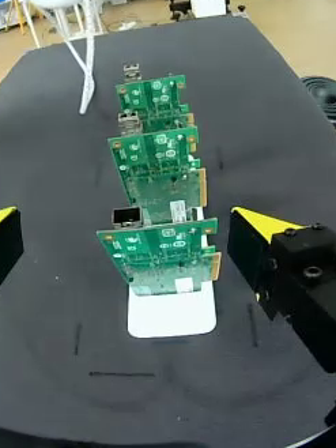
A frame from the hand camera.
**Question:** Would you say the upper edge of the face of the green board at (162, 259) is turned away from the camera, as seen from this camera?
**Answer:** nope

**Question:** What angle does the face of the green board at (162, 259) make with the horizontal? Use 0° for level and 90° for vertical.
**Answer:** 90 degrees

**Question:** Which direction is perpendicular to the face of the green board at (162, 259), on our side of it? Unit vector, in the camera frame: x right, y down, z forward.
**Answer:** (0.06, 0.85, -0.52)

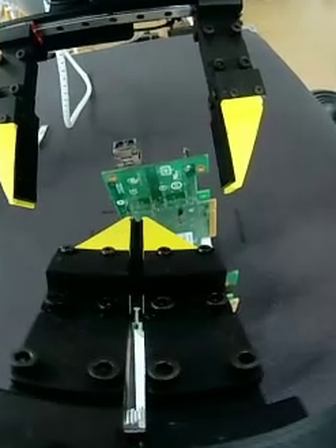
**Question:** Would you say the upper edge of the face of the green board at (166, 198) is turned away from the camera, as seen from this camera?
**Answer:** nope

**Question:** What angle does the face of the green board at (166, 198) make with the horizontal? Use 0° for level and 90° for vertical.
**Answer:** 86 degrees

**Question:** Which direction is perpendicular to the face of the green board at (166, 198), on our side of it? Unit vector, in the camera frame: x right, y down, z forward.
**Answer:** (0.15, 0.79, -0.59)

